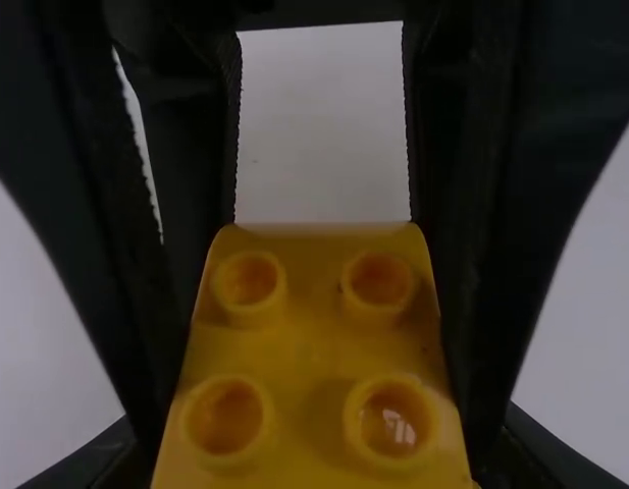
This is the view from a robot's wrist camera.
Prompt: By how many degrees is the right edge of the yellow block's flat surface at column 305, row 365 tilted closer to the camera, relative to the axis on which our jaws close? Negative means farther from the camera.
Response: 1

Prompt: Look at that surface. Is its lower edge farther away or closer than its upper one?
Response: Closer

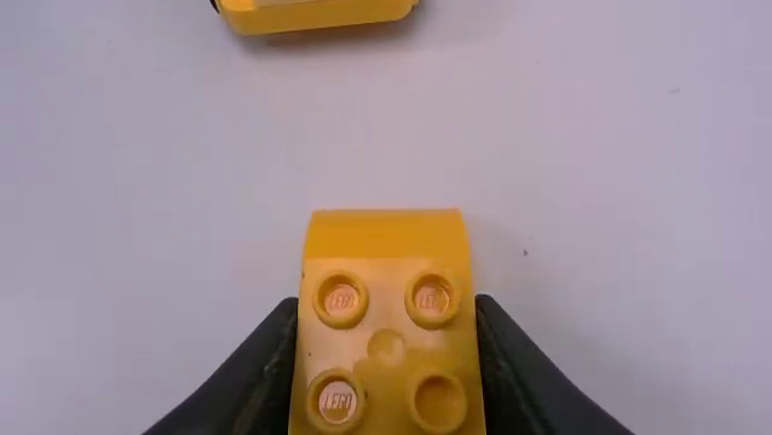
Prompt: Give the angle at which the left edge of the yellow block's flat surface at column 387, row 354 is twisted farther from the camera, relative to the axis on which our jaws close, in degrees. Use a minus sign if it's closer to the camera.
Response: 1

